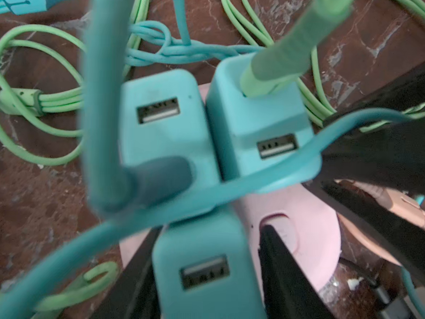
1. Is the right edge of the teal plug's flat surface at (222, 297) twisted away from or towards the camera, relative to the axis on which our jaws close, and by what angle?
2 degrees away
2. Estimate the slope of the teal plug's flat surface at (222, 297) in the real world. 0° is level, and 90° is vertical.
2 degrees
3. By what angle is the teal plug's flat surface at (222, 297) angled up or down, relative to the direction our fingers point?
39 degrees up
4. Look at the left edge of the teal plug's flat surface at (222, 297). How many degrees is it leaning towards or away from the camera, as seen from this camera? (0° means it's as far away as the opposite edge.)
4 degrees towards
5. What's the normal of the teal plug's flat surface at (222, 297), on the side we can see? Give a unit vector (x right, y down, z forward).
x=0.04, y=0.01, z=-1.00
